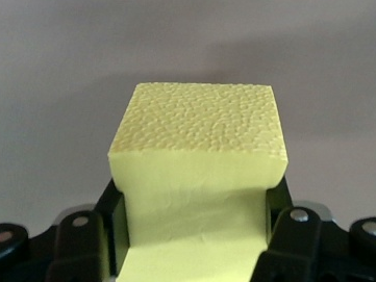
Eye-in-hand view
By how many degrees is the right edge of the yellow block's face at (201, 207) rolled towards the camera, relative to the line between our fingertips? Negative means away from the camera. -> -1
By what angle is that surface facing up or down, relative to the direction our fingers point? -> down by 8°
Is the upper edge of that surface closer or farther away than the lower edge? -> closer
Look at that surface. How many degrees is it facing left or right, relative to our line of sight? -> left by 2°
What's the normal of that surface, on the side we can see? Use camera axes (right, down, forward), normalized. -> x=-0.06, y=0.49, z=-0.87
